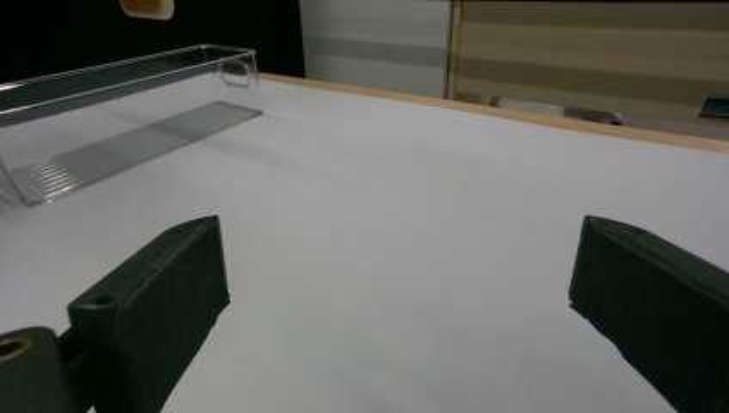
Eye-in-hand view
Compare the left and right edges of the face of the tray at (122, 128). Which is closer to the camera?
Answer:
Left.
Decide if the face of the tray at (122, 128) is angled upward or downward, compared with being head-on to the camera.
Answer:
Down.
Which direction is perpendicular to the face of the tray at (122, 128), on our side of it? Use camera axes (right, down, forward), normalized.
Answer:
(0.80, 0.33, -0.51)
